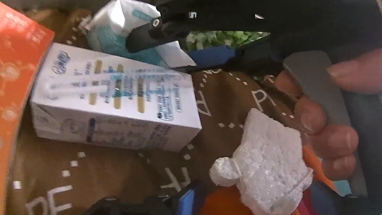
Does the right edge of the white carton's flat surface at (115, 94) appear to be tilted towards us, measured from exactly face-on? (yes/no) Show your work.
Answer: Normal (right, down, forward): (0.45, -0.57, -0.69)
Result: no
